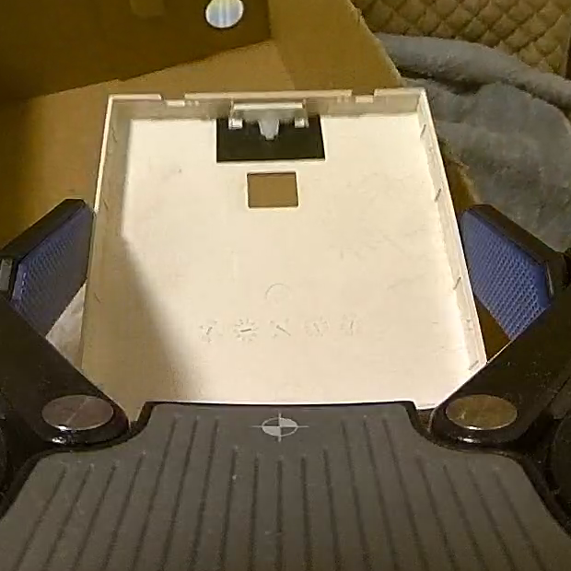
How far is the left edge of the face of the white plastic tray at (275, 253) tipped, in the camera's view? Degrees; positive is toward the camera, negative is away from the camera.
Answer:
-1
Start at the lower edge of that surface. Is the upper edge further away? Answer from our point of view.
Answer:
Yep
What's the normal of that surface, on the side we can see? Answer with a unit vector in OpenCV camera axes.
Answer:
(0.00, -0.33, -0.94)
